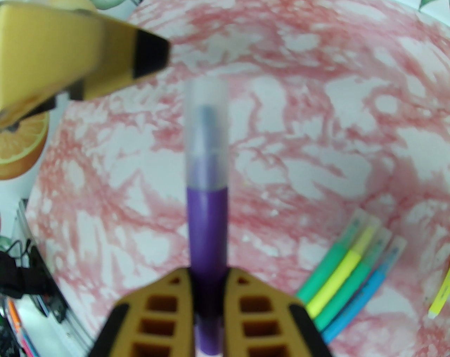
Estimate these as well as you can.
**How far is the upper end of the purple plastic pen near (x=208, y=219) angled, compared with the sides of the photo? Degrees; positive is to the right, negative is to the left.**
-1

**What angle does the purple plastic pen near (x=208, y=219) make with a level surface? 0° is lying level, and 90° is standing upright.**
24°

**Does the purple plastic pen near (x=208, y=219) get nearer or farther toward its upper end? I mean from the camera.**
nearer

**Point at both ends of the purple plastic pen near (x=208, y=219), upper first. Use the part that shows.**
(x=206, y=77) and (x=210, y=355)

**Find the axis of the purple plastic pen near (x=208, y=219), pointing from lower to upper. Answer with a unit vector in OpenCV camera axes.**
x=0.00, y=-0.98, z=-0.18

